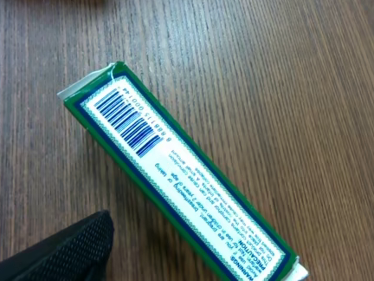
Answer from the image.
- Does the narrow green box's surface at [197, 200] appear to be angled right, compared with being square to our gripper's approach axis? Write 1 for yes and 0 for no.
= 1
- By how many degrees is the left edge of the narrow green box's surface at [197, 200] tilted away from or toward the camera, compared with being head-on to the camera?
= toward by 6°
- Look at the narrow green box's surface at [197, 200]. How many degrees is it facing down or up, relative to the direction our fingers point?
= up by 42°
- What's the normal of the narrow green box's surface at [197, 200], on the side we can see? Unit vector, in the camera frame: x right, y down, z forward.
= (0.07, -0.23, -0.97)
